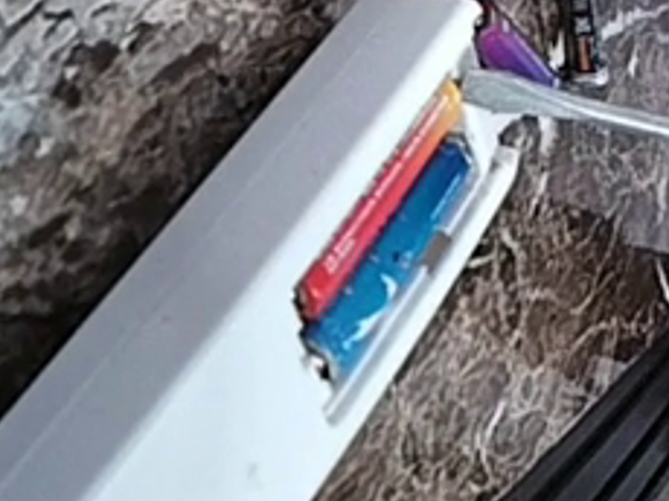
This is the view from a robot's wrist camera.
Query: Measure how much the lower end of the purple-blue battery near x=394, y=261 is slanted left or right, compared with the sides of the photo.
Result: 33 deg left
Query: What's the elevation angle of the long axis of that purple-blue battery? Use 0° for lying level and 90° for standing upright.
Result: 2 deg
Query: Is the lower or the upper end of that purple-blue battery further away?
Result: Upper
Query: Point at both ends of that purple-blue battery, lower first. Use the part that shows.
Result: x=319, y=374 and x=467, y=146
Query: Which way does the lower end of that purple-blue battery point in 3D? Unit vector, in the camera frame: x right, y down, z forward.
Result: [-0.49, 0.69, -0.53]
